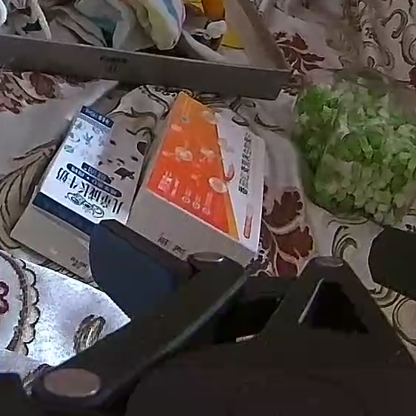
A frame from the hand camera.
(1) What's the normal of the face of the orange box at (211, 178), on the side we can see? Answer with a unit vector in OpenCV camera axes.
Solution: [0.51, -0.66, -0.55]
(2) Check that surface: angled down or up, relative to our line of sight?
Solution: up
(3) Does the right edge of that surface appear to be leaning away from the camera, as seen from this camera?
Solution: yes
